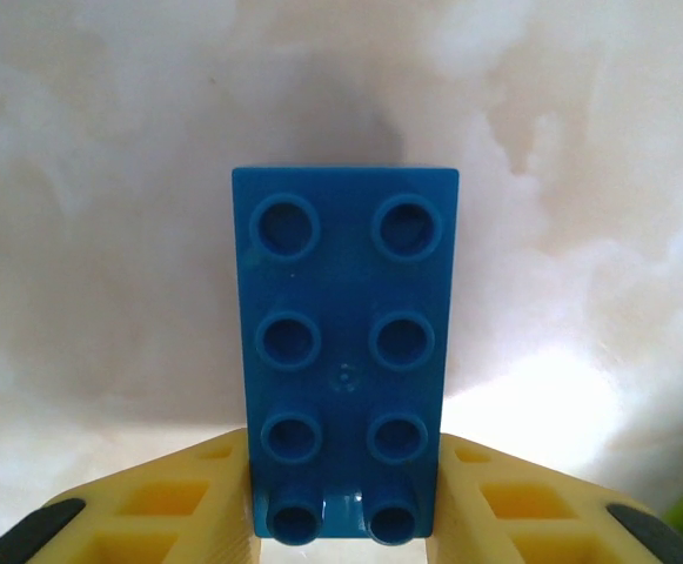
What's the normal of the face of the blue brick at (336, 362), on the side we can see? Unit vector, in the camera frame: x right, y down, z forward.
[-0.04, 0.23, -0.97]
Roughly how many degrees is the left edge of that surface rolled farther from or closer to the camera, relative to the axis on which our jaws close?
Farther by 2°.
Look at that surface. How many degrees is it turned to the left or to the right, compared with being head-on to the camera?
Left by 3°.
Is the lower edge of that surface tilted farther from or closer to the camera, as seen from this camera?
Farther.
